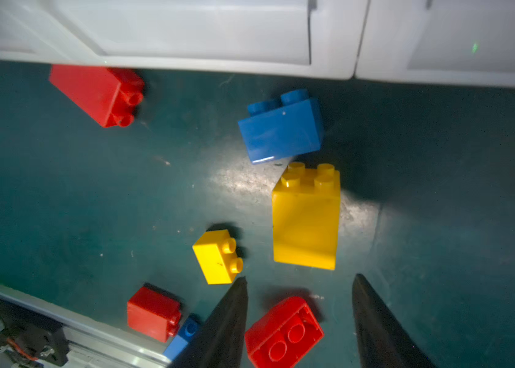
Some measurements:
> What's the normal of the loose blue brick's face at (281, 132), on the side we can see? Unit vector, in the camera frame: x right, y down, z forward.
(-0.31, 0.37, -0.88)
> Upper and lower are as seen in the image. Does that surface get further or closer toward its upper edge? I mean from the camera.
Closer.
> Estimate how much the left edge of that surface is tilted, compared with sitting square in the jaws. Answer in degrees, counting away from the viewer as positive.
9
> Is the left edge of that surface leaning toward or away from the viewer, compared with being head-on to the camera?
Away from the viewer.
